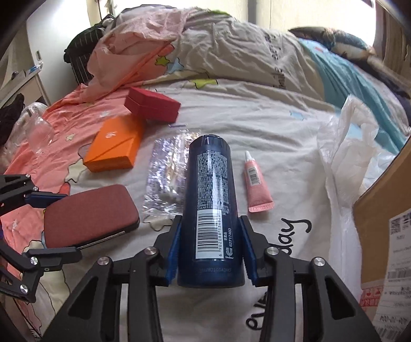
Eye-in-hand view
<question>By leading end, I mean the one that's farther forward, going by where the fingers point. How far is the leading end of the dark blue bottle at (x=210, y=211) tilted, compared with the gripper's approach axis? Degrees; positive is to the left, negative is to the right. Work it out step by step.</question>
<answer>Ends: upper (x=211, y=134); lower (x=210, y=287)
Axis, lower to upper (right, down, forward): x=0.03, y=-0.72, z=0.69
Fingers: x=0.03, y=-0.20, z=0.98
Result: 0</answer>
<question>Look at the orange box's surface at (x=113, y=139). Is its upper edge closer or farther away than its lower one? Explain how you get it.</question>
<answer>Normal (right, down, forward): x=-0.02, y=-0.60, z=-0.80
Result: farther away</answer>
